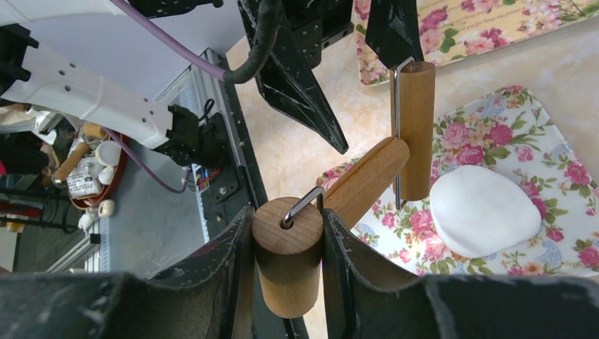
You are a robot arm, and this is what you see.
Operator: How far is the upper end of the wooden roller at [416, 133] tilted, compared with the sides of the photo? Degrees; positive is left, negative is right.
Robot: 1
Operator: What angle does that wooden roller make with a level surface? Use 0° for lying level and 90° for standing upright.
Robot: 37 degrees.
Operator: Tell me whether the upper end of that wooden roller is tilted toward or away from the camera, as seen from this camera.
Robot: Toward.
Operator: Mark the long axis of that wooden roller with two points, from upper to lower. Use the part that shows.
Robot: [415, 61] and [417, 201]
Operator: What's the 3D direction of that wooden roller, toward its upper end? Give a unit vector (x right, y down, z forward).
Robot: [-0.16, -0.92, -0.35]
